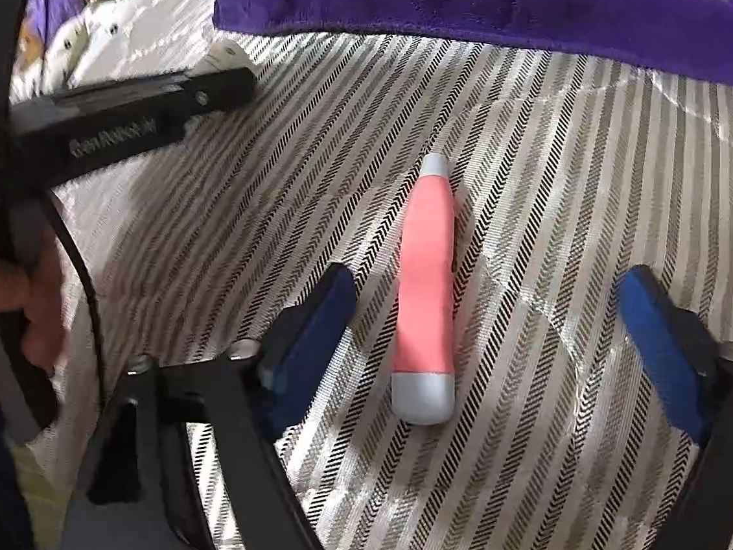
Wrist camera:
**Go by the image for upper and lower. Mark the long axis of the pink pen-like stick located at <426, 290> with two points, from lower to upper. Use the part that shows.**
<422, 425> and <435, 153>

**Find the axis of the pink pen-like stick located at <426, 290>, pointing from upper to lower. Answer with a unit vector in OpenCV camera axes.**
(-0.12, 0.94, -0.31)

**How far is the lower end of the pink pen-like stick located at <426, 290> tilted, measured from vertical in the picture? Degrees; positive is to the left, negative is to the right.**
3

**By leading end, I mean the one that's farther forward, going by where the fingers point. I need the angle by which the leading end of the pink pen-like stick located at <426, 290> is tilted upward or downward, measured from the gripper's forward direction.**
Up by 40 degrees.

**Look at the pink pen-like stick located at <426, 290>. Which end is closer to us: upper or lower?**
Lower.

